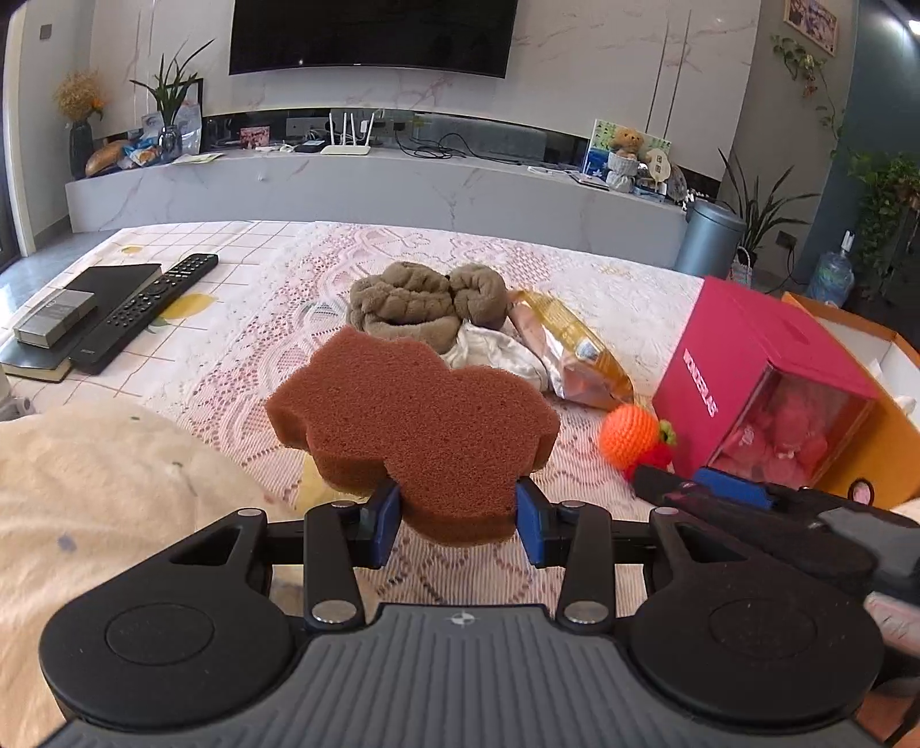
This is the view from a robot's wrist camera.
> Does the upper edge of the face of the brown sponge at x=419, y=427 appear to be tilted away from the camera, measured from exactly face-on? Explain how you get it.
Normal (right, down, forward): [0.03, -0.68, -0.73]
Result: Yes
